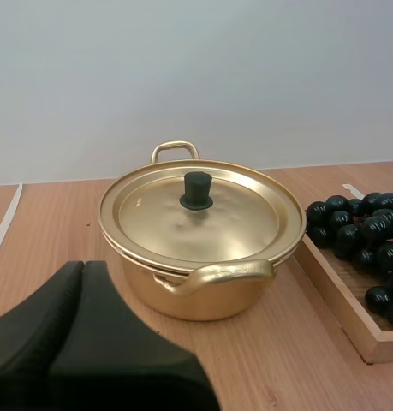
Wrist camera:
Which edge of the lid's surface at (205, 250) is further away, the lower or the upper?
The upper edge.
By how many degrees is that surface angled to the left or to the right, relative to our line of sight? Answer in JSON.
{"direction": "right", "degrees": 6}
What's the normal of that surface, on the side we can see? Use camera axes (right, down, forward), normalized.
(0.04, -0.83, -0.55)
